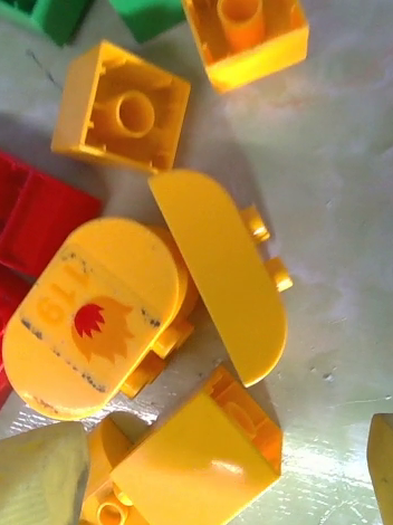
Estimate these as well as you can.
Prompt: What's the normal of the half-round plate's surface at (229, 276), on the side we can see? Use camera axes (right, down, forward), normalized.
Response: (-0.20, -0.01, -0.98)

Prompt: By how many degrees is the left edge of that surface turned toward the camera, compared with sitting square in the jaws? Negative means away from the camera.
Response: -8

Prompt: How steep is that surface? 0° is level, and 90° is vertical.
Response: 1 degree

